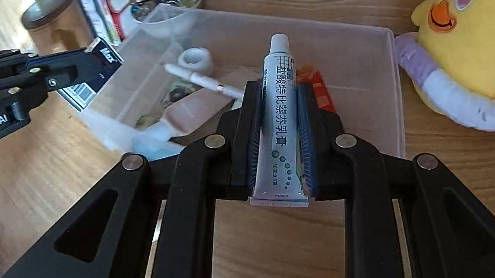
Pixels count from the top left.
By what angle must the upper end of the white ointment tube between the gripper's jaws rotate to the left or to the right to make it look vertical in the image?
Turn it 2° left.
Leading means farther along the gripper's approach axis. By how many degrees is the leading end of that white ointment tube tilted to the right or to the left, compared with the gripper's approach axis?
2° right.
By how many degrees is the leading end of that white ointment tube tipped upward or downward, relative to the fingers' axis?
29° up.
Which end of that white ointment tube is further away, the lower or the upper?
Upper.
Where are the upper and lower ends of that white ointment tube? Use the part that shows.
[281, 34] and [276, 206]
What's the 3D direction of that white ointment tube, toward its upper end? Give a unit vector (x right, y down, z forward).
[0.09, -0.93, 0.37]
